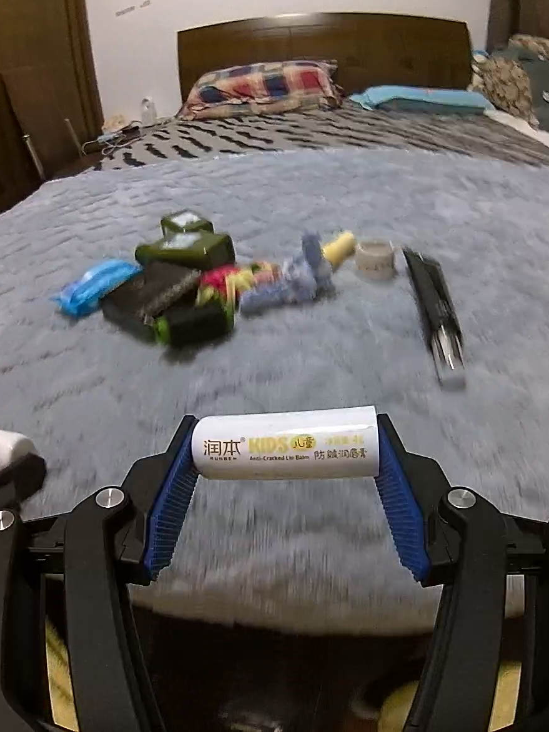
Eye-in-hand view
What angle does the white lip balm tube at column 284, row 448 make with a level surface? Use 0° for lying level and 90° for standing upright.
1 deg

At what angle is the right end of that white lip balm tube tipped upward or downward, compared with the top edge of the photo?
0 deg

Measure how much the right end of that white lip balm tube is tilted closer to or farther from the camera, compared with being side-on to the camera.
7 deg closer to the camera

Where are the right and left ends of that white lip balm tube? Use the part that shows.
column 379, row 445 and column 190, row 446

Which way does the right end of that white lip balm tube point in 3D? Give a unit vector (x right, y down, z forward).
x=0.99, y=-0.03, z=-0.13

